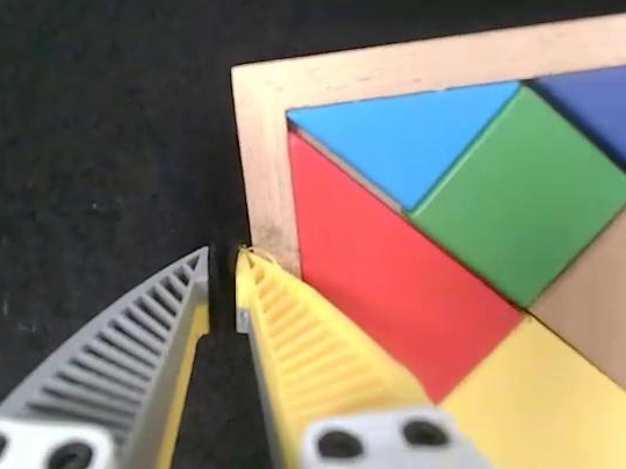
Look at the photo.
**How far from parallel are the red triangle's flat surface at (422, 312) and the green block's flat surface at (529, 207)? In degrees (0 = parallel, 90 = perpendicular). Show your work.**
Normal (right, down, forward): [0.11, 0.31, -0.95]
Other normal: [0.09, 0.19, -0.98]
Result: 7°

